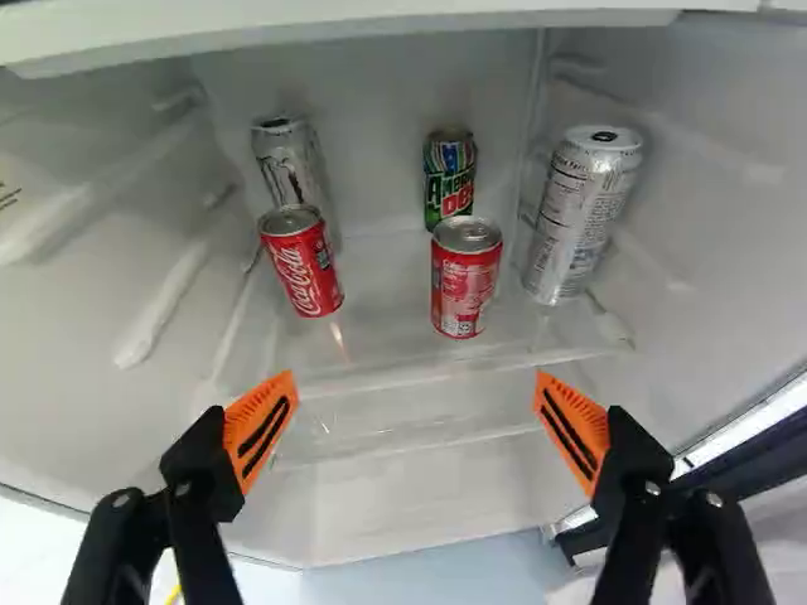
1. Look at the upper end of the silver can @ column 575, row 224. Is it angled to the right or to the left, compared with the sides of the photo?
right
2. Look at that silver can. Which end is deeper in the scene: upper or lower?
lower
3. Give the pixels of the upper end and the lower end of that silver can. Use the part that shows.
column 608, row 125 and column 548, row 305
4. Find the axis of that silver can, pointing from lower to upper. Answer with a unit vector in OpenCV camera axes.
x=-0.09, y=-0.73, z=-0.67
